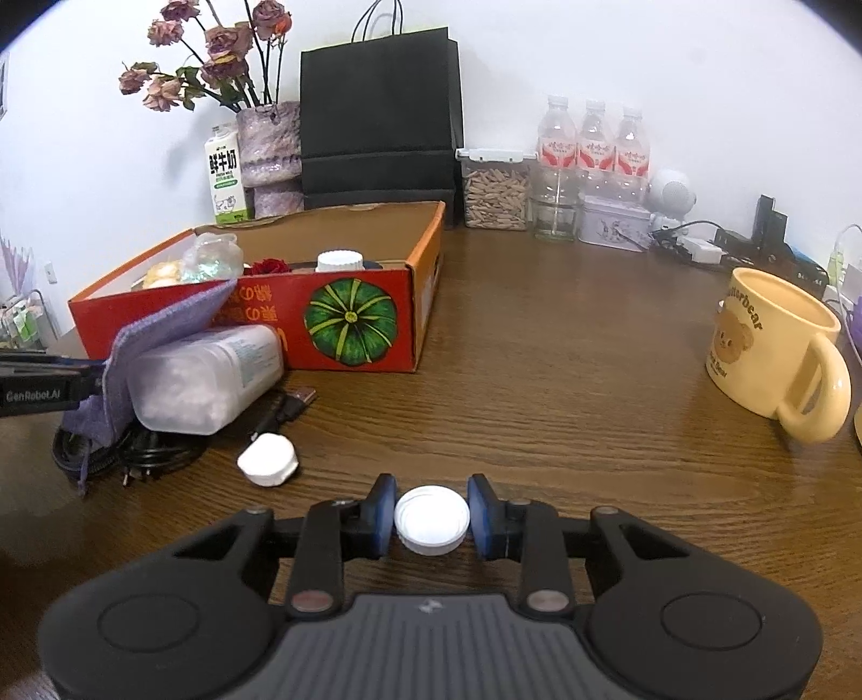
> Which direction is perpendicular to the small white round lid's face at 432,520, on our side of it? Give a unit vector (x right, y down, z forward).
(-0.03, -0.81, -0.58)
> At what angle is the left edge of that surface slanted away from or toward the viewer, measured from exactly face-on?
2° away from the viewer
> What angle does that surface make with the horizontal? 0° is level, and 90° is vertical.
5°
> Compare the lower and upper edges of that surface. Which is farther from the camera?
the upper edge
